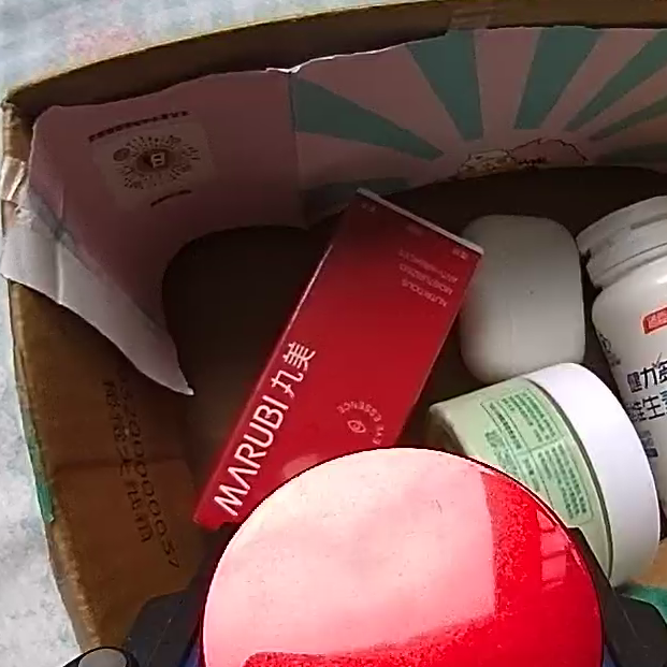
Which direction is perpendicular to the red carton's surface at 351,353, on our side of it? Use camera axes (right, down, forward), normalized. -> x=0.02, y=-0.18, z=-0.98
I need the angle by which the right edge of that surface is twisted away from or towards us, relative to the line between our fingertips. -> Away by 6 degrees.
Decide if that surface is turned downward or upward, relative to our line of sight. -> Up.
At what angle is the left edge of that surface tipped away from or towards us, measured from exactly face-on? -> Towards by 3 degrees.
